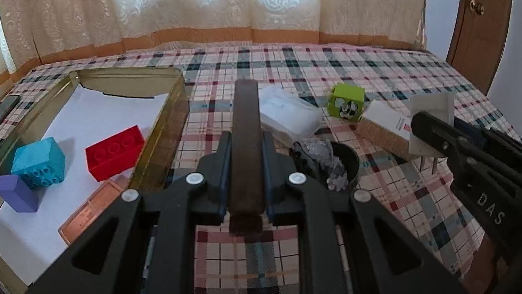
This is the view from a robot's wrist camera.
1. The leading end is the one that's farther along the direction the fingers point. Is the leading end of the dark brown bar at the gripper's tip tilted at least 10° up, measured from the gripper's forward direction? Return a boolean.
True
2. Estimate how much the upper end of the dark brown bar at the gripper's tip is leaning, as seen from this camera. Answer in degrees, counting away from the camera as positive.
43
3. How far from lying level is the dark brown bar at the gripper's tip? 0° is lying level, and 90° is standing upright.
1°
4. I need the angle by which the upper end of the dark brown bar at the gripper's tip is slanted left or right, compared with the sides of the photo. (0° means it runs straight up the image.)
0°
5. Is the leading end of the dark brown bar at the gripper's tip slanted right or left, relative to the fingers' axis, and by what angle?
Right by 1°
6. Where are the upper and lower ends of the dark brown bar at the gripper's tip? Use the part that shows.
x=247, y=79 and x=246, y=233
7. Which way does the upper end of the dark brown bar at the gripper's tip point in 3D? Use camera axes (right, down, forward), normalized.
[-0.04, -0.77, 0.63]
